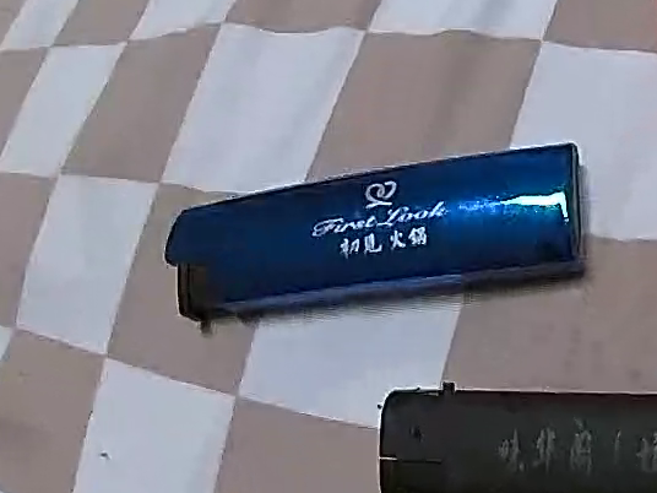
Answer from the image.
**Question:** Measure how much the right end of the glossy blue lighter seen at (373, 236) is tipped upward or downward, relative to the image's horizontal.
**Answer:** 9° upward

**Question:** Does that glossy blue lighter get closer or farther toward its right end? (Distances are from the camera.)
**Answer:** closer

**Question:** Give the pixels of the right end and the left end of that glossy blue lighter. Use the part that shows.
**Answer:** (583, 208) and (168, 274)

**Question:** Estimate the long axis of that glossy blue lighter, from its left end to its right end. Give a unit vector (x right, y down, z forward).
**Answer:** [0.88, -0.13, -0.46]

